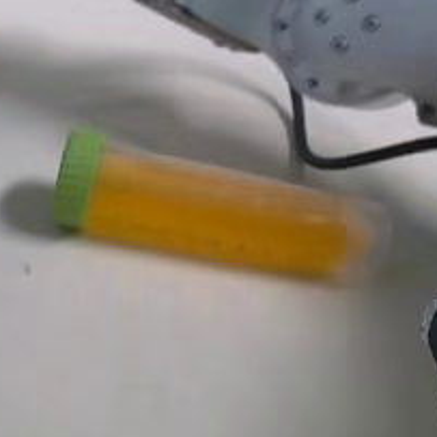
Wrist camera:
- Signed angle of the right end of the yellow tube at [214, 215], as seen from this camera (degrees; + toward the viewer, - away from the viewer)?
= -9
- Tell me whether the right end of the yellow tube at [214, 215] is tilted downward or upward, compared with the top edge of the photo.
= down
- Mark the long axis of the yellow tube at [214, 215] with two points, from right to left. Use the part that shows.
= [380, 248] and [56, 185]
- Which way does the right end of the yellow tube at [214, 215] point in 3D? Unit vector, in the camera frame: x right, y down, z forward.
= x=0.97, y=0.19, z=0.15
